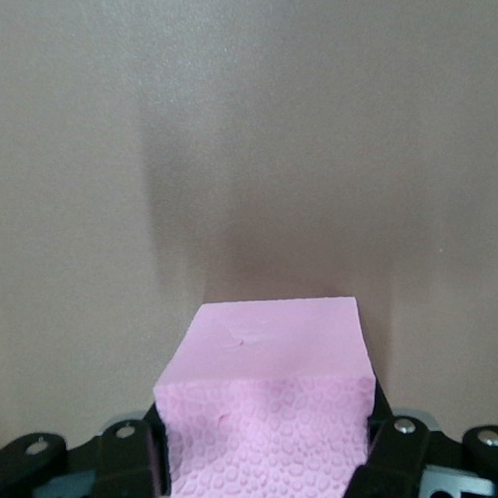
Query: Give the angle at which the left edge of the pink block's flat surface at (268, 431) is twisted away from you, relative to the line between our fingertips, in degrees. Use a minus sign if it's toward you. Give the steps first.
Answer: Normal (right, down, forward): [-0.11, 0.16, -0.98]
Line between the fingertips: [0.99, -0.01, -0.12]
Result: 0
